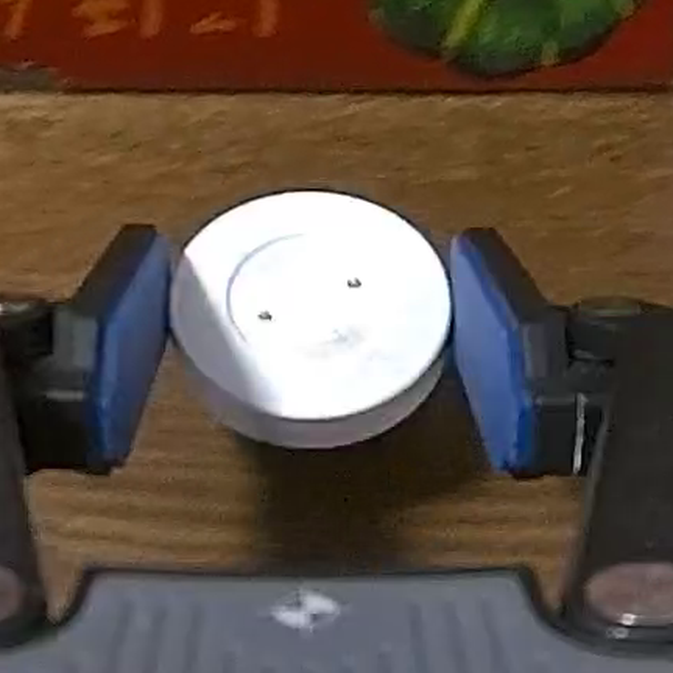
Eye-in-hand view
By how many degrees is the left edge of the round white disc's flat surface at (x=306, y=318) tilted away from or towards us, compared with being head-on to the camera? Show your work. Normal (right, down, forward): x=0.03, y=-0.53, z=-0.85
Result: towards by 1°
